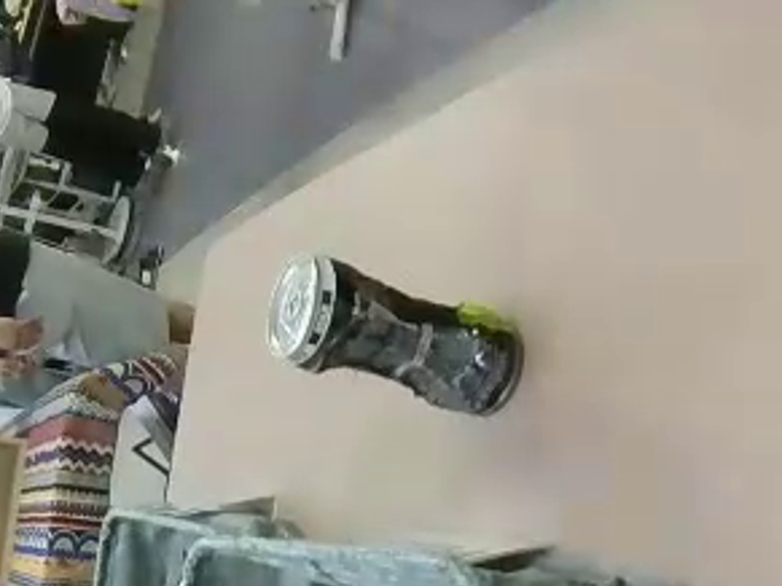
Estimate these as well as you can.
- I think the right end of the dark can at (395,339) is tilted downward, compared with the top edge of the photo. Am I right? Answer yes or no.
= Yes
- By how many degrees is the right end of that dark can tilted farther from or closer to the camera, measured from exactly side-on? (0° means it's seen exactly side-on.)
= Farther by 30 degrees
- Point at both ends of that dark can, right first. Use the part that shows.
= (518,381) and (269,301)
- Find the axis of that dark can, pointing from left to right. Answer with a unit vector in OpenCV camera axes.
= x=0.83, y=0.28, z=0.48
